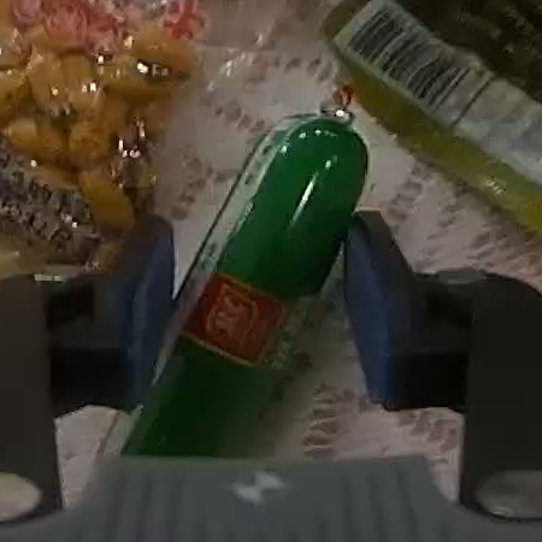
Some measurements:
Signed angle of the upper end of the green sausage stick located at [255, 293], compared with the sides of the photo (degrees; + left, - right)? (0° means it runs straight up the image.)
-24
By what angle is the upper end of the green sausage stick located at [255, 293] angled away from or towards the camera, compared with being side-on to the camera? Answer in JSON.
{"direction": "towards", "degrees": 7}
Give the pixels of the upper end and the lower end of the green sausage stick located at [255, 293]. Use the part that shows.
[335, 109] and [171, 474]
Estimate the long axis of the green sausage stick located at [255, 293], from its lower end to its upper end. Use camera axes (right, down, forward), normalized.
x=0.40, y=-0.91, z=-0.08
